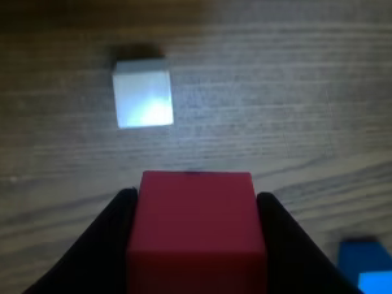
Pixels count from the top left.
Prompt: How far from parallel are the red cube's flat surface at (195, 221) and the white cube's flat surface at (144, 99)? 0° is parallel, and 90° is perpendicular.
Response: 80 deg

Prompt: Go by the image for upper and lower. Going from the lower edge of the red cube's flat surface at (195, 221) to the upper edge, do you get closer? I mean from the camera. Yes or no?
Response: no

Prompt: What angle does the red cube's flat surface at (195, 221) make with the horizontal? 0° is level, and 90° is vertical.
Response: 82 deg

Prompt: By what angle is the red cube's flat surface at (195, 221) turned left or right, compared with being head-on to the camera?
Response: right by 3 deg

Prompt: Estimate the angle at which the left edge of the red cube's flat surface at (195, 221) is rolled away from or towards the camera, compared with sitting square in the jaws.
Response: 0 deg

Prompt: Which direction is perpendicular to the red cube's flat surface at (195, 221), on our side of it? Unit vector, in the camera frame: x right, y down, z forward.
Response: [0.04, -0.85, -0.52]

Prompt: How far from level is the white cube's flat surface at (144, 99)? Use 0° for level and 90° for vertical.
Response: 5 deg

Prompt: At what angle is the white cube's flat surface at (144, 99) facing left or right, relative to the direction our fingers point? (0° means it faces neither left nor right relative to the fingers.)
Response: right by 2 deg

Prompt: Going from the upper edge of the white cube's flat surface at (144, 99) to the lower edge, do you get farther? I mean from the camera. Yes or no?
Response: yes

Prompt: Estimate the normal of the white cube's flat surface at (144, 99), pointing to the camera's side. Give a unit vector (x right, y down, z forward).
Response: [0.02, 0.36, -0.93]

